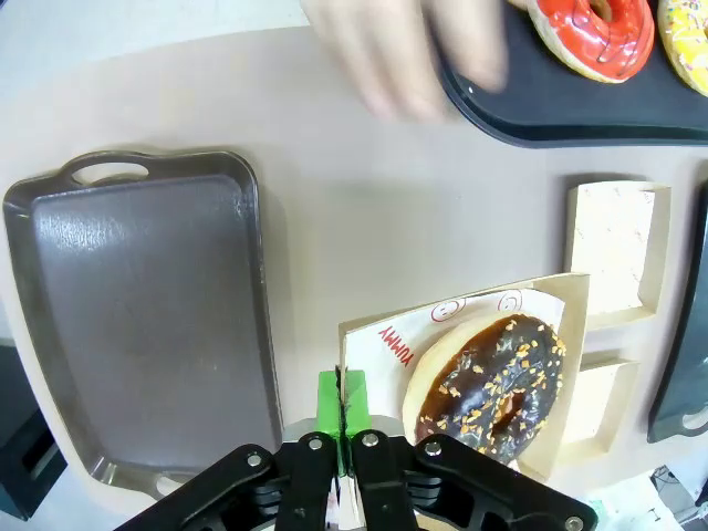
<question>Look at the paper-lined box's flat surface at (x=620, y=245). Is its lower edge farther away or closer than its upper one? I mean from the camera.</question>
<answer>Farther away</answer>
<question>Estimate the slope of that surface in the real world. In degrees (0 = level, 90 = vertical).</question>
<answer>1°</answer>
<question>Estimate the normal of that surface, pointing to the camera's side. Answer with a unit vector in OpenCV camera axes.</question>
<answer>(0.03, 0.27, -0.96)</answer>
